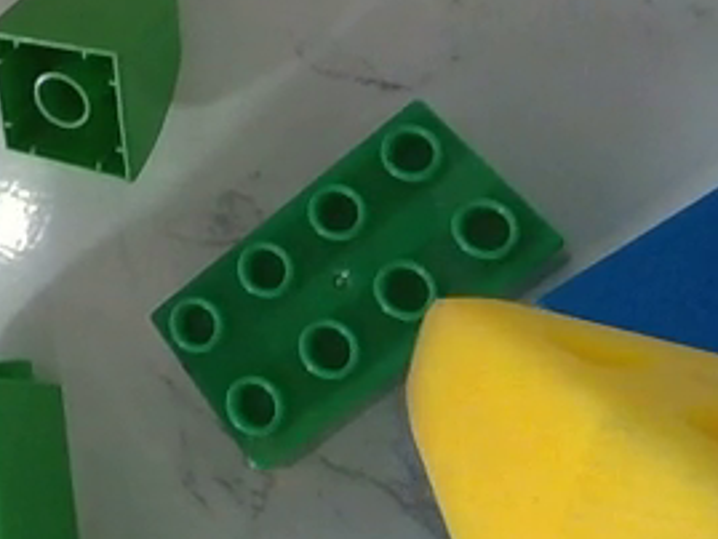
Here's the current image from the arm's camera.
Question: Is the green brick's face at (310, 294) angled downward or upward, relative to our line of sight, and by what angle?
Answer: Up by 5 deg

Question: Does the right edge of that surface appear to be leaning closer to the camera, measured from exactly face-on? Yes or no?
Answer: Yes

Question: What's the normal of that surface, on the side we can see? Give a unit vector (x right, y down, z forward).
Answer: [-0.16, -0.11, -0.98]

